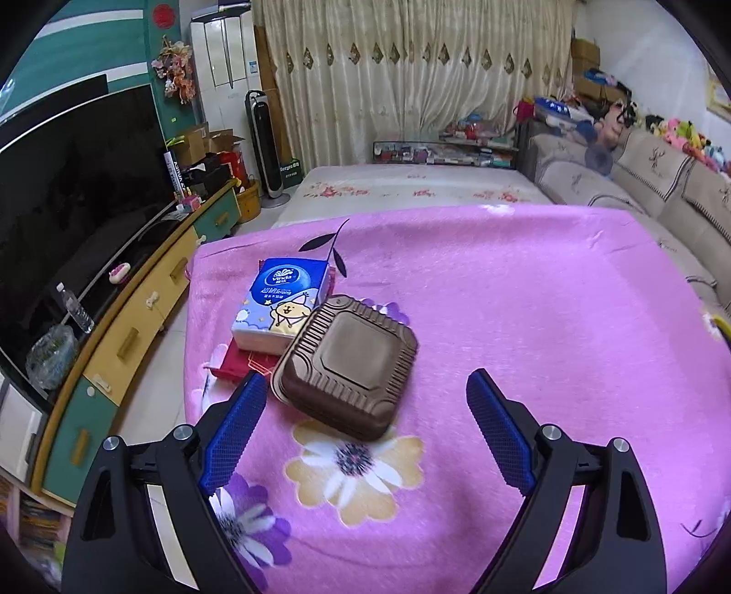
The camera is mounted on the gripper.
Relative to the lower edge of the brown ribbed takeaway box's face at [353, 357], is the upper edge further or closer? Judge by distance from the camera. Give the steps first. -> Normal (right, down, forward): [0.25, -0.56, -0.79]
Result: Further
